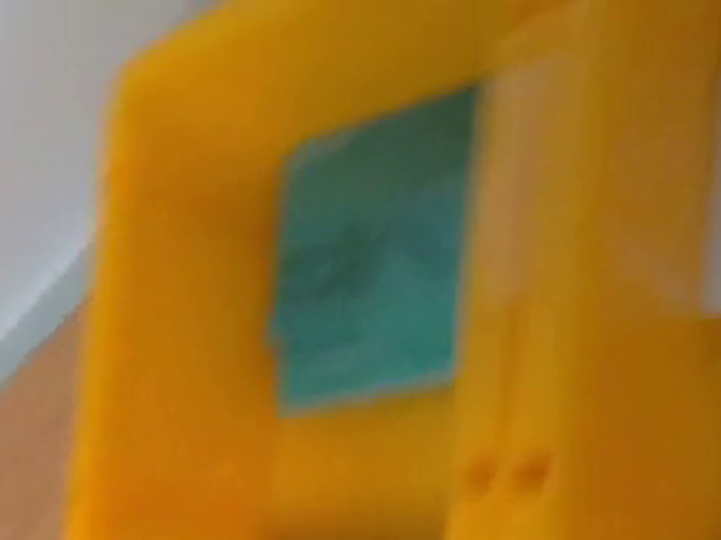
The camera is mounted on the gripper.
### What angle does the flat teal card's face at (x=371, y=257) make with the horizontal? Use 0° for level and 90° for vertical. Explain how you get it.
Normal (right, down, forward): (-0.53, -0.27, -0.80)
Up: (-0.55, -0.28, -0.78)
Result: 2 degrees

